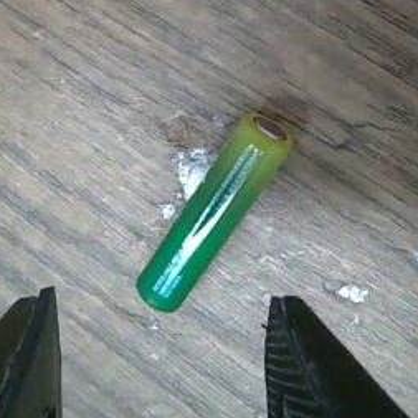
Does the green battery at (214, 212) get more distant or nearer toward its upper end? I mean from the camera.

Nearer.

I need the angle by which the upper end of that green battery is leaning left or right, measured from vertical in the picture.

Right by 35 deg.

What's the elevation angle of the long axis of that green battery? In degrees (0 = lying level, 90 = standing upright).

2 deg.

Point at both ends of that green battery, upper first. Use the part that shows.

(276, 121) and (149, 305)

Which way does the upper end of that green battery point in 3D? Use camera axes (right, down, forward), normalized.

[0.51, -0.73, -0.45]

